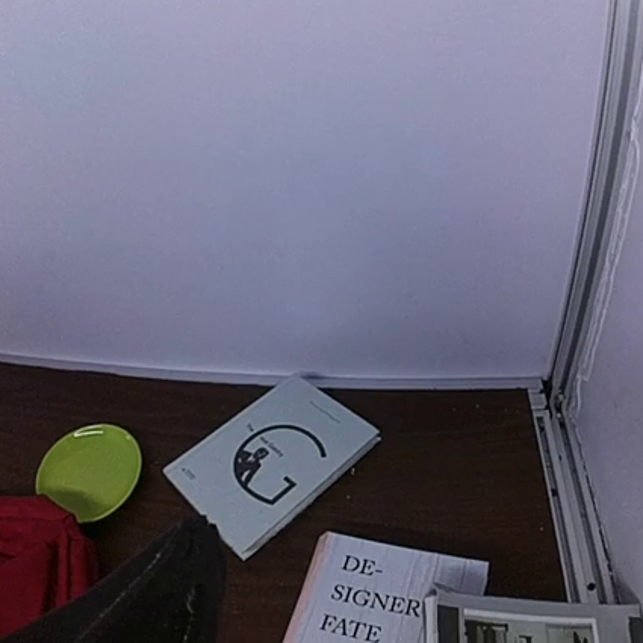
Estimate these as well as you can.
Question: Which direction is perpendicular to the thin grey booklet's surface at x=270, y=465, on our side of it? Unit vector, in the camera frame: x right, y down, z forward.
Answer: (-0.11, -0.76, -0.64)

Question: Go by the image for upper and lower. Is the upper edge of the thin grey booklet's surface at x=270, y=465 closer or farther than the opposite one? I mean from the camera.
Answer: farther

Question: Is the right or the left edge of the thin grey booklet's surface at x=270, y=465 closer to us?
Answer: the right edge

